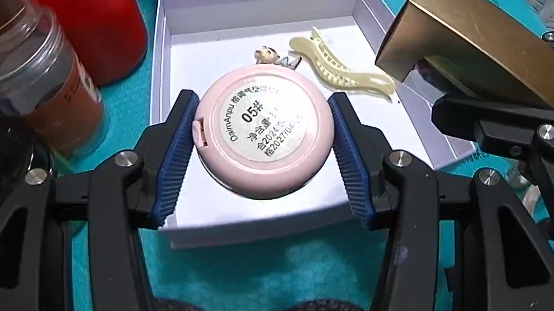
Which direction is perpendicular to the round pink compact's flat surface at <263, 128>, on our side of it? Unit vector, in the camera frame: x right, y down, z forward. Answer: (0.08, -0.25, -0.96)
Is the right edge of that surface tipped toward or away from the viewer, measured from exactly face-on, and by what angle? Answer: away by 2°
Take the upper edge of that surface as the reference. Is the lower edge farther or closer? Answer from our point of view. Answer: closer
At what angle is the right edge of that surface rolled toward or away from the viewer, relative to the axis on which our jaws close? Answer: away by 1°
